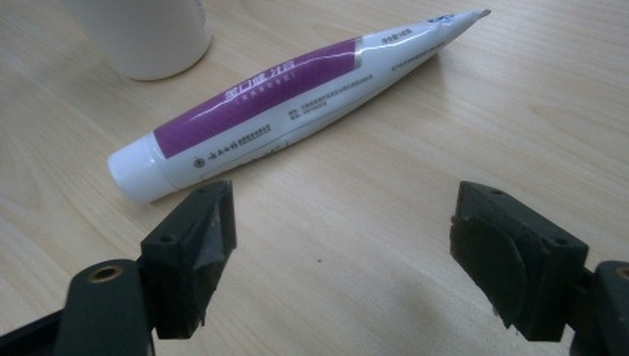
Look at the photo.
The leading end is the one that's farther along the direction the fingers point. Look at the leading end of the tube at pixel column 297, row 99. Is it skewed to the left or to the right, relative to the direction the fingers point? To the right.
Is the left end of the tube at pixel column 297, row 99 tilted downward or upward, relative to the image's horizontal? Downward.
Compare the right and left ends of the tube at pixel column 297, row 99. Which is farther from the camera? The right end.
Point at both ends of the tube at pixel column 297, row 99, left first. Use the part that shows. column 118, row 185 and column 488, row 8
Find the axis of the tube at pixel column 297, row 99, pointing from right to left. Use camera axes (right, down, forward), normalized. x=-0.87, y=0.46, z=-0.16
